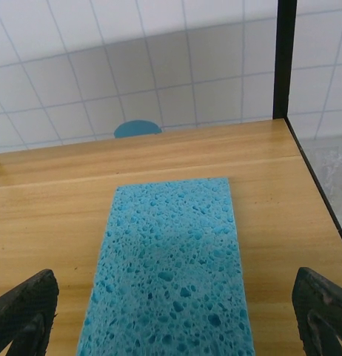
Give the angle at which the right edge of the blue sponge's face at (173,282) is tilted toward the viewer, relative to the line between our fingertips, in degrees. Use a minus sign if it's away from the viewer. 8
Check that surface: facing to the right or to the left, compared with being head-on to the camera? Left.
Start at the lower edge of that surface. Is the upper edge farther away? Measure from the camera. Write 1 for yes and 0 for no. 1
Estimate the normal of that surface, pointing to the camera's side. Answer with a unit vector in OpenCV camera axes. x=-0.16, y=-0.72, z=-0.67
